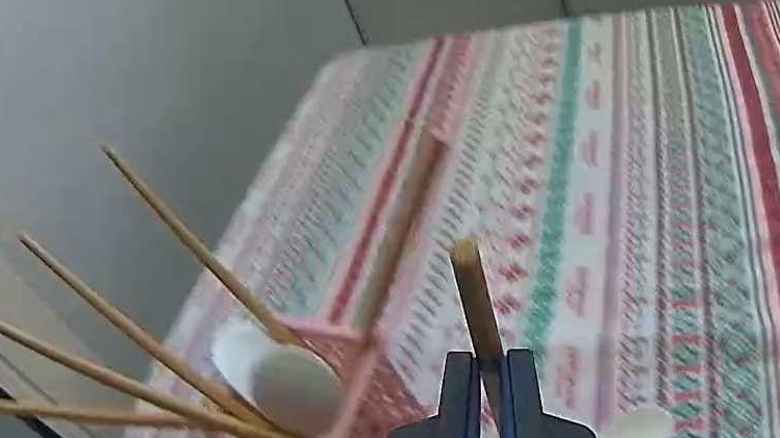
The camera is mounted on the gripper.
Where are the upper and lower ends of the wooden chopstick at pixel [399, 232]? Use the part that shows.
[438, 133] and [362, 332]
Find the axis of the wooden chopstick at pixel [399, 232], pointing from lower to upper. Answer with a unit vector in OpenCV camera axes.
(0.30, -0.81, -0.50)
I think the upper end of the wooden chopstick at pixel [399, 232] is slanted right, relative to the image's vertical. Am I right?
Yes.
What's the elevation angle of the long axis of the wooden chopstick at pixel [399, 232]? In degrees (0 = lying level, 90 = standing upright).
50°.
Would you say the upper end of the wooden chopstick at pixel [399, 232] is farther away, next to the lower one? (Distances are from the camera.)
No.
